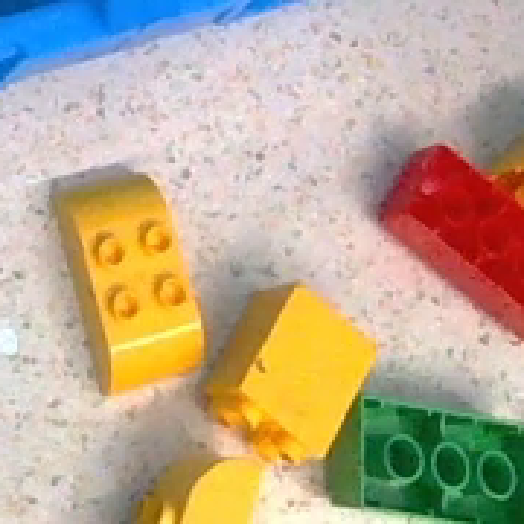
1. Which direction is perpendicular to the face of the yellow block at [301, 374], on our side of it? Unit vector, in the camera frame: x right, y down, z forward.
x=0.41, y=-0.13, z=-0.90
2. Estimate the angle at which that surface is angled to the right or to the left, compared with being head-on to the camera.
26 degrees to the right
